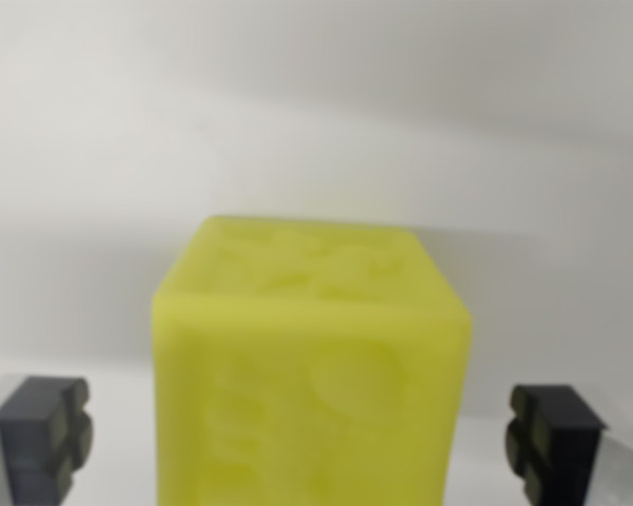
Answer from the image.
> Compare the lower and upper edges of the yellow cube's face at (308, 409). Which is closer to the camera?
upper
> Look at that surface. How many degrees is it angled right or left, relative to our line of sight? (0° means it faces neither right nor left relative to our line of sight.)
right by 1°
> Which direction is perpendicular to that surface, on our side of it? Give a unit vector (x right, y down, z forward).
(0.03, 0.26, -0.96)
